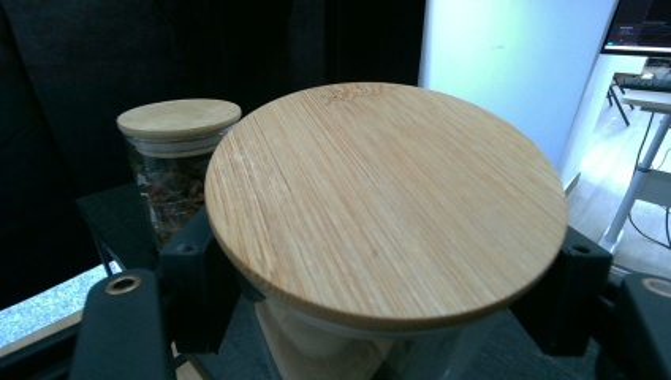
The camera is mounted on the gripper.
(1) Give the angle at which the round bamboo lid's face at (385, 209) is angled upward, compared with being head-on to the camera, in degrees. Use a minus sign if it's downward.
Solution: 44
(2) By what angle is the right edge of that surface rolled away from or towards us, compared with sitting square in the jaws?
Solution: 0°.
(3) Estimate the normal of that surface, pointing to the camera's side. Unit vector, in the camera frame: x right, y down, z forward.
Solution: [0.01, -0.73, -0.68]
